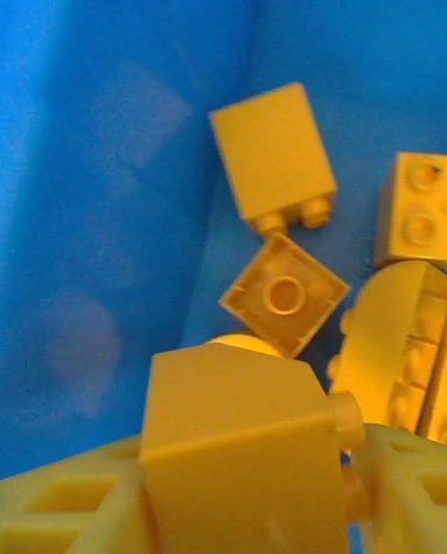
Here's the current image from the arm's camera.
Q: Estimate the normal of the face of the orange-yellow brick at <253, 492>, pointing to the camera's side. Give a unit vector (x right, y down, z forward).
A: (0.07, 0.21, -0.97)
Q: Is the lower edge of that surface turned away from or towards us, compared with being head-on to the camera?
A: away
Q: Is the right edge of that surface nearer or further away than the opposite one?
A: further away
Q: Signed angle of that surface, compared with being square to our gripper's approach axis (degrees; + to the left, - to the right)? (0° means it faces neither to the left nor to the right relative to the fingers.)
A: -9
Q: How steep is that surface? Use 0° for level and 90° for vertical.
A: 23°
